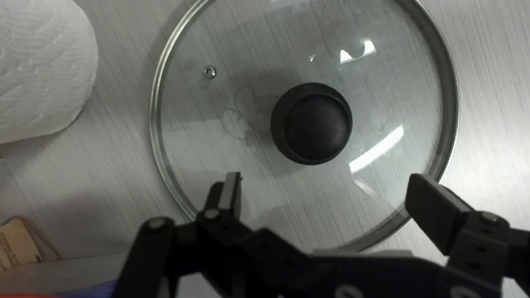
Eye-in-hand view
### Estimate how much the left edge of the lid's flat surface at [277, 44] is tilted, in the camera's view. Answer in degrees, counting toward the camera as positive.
2

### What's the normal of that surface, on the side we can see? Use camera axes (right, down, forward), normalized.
x=0.00, y=0.16, z=-0.99

